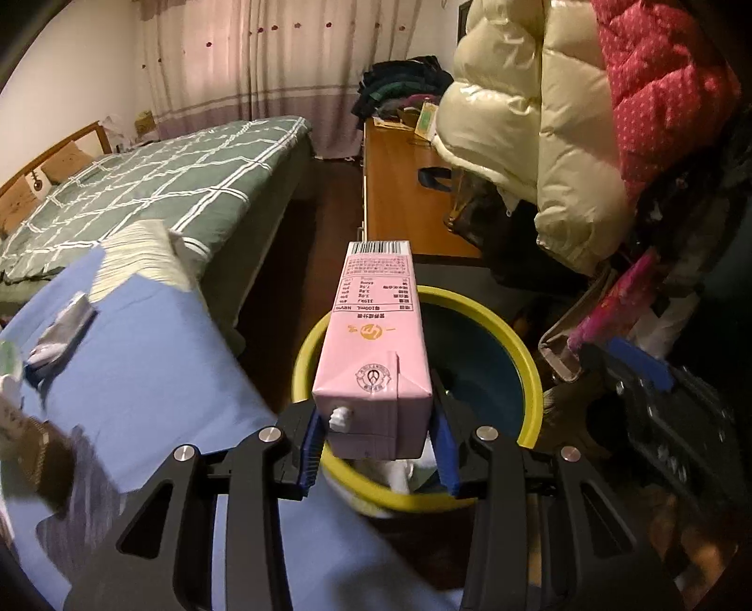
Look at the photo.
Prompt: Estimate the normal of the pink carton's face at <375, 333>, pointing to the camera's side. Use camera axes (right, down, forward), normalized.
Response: (0.05, -0.76, -0.65)

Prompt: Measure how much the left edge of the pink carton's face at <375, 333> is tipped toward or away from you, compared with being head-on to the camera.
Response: toward me by 4°

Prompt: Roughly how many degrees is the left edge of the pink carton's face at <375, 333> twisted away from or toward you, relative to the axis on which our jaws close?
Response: toward me by 2°

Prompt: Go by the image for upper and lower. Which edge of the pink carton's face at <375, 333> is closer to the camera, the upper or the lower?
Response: the lower edge

